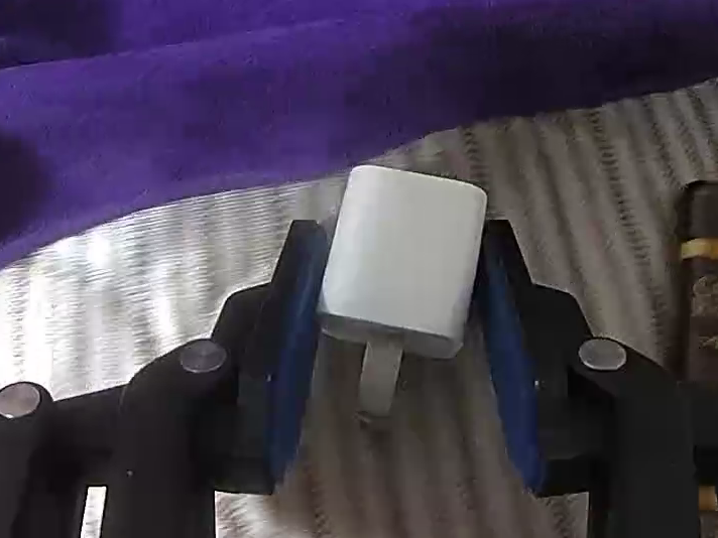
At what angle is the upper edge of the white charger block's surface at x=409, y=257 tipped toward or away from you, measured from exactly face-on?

15° away from me

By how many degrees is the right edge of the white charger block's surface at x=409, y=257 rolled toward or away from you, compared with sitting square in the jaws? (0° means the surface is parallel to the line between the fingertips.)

3° away from me

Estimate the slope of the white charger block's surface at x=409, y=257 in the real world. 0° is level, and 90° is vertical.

3°

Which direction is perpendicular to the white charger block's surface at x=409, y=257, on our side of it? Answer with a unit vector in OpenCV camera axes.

[0.00, -0.23, -0.97]

